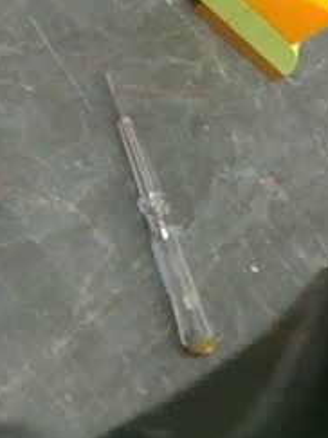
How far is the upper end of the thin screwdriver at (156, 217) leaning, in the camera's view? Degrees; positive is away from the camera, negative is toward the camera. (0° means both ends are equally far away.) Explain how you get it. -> Ends: upper (108, 74); lower (204, 357)
Axis, lower to upper (right, down, forward): x=-0.31, y=-0.95, z=0.07
Result: 4
